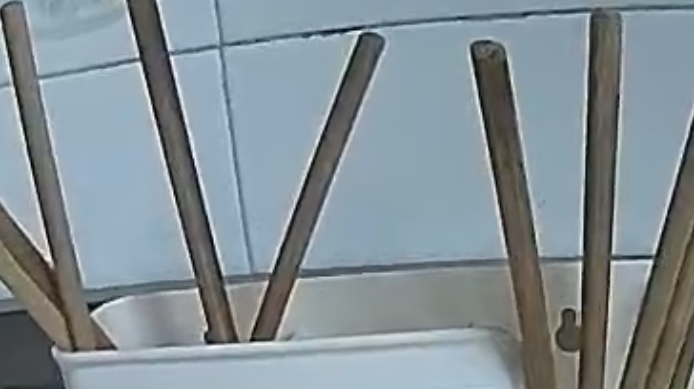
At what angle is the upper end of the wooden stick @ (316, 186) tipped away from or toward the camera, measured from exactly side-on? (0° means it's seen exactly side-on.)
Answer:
19 deg toward the camera
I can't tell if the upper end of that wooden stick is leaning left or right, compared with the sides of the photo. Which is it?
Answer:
right
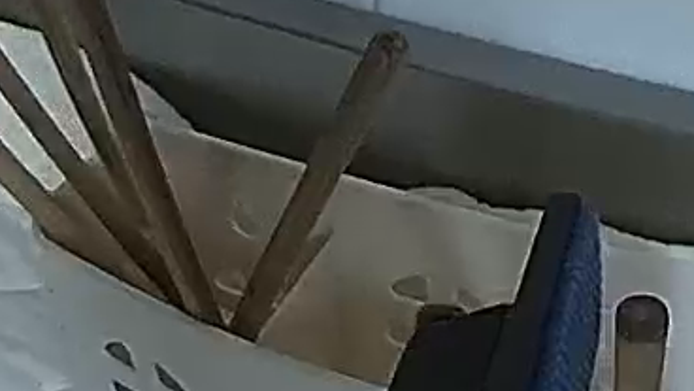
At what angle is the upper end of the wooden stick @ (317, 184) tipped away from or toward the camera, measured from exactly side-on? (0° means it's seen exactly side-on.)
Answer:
50 deg toward the camera
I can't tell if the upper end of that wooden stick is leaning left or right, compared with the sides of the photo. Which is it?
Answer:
right
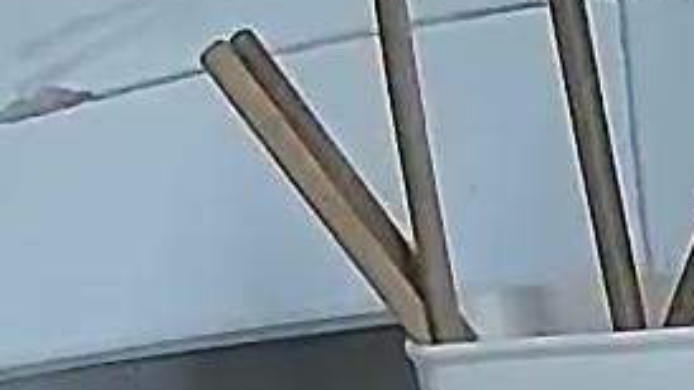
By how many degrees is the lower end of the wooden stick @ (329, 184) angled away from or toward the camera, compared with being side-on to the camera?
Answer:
11 deg away from the camera
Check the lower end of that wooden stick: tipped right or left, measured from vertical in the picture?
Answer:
right
